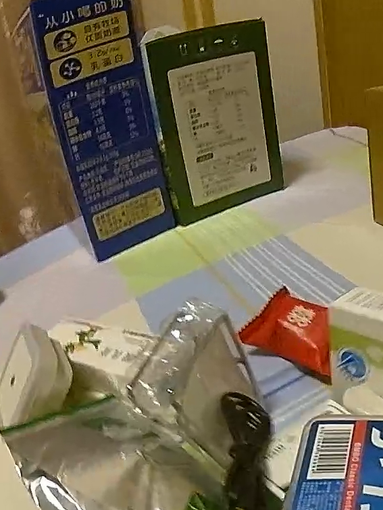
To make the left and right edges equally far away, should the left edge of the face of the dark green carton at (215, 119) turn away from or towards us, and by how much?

turn it away from us by 24 degrees

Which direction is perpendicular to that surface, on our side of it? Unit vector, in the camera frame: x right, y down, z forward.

x=0.38, y=0.31, z=-0.87

